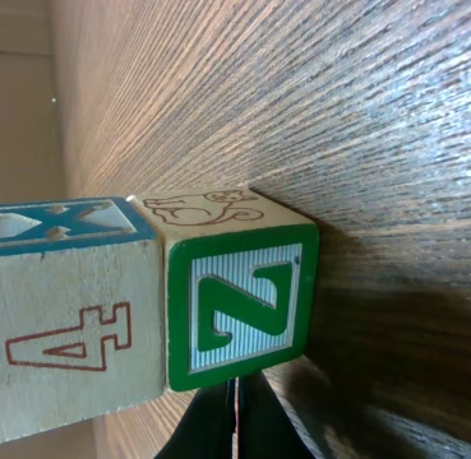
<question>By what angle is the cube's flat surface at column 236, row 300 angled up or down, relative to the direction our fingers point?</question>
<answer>Up by 4 deg</answer>
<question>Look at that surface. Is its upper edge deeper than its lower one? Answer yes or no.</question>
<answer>No</answer>
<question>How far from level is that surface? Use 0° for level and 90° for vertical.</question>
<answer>89 deg</answer>
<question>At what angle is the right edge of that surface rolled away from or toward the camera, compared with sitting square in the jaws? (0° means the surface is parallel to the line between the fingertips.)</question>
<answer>Away by 27 deg</answer>
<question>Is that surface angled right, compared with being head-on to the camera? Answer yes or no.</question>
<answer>Yes</answer>
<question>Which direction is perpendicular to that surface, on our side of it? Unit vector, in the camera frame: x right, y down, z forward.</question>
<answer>(0.45, 0.31, -0.84)</answer>
